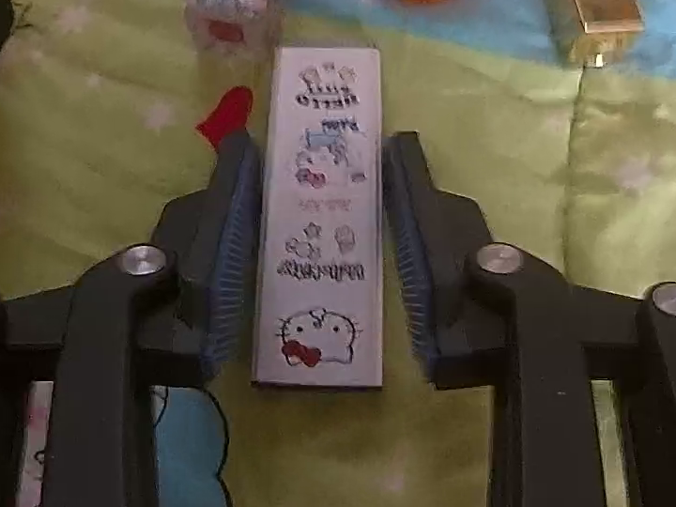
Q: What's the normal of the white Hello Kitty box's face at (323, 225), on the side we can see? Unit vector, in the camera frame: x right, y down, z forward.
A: (-0.01, -0.18, -0.98)
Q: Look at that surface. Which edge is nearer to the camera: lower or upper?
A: lower
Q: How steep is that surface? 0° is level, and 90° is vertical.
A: 2°
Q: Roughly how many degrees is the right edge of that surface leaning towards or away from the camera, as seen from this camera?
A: 2° towards
